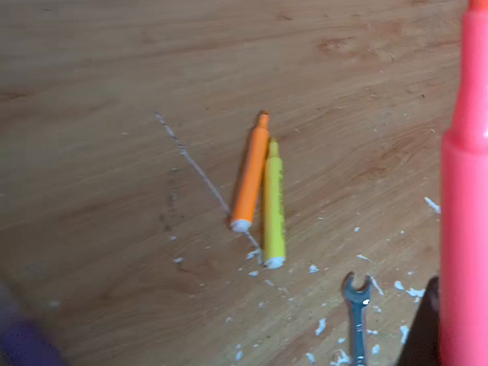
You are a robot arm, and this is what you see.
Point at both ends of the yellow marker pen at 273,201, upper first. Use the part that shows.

272,138 and 274,268

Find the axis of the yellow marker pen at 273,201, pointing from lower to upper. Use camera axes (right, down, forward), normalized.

x=-0.02, y=-0.87, z=0.48

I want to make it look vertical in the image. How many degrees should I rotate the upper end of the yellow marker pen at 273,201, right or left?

turn it right by 1°

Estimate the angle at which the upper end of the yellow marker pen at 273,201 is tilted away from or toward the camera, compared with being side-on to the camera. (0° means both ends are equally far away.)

away from the camera by 27°

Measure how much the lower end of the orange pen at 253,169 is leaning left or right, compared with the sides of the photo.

left by 12°

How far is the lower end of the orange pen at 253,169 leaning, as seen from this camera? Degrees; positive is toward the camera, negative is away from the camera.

31

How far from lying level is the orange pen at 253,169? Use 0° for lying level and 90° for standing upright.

0°

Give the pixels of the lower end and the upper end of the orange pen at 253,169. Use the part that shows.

239,232 and 265,110

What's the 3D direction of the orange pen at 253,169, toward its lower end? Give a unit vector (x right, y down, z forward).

x=-0.14, y=0.87, z=-0.48

